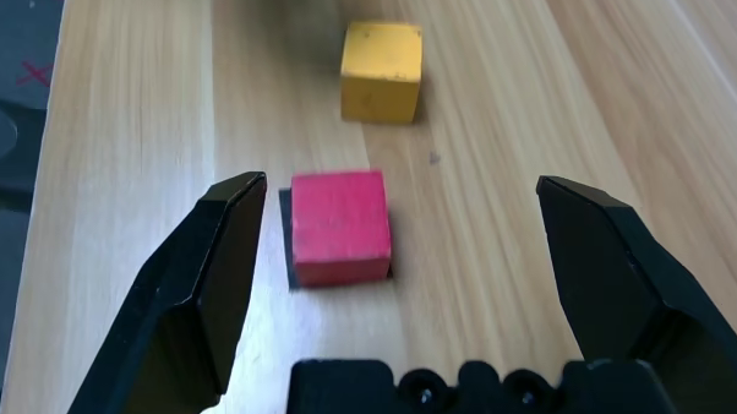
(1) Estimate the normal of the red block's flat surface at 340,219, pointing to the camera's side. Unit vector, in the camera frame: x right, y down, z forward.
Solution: (0.05, -0.35, -0.94)
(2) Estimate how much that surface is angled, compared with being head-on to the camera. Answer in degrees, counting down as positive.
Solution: -19
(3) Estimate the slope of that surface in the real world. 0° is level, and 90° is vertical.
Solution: 3 deg
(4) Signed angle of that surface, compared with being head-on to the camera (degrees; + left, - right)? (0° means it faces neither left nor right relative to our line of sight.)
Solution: 0
